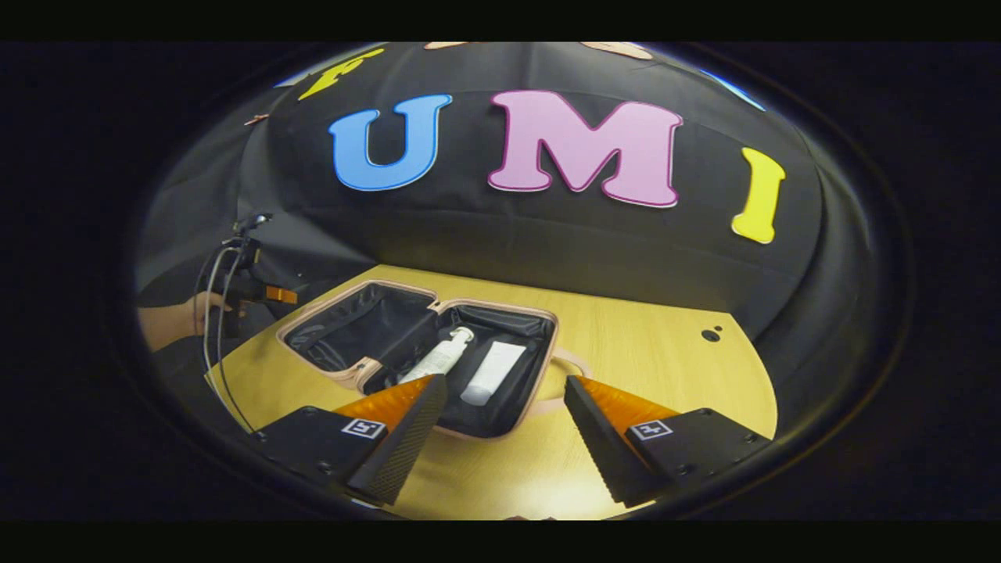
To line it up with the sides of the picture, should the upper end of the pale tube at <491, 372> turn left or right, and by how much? Turn it left by 35 deg
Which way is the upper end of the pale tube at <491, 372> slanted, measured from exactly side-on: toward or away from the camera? Away from the camera
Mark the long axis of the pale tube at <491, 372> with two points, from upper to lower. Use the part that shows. <513, 340> and <468, 403>
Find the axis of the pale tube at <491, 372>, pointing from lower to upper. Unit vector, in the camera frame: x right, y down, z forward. x=0.42, y=-0.44, z=0.80
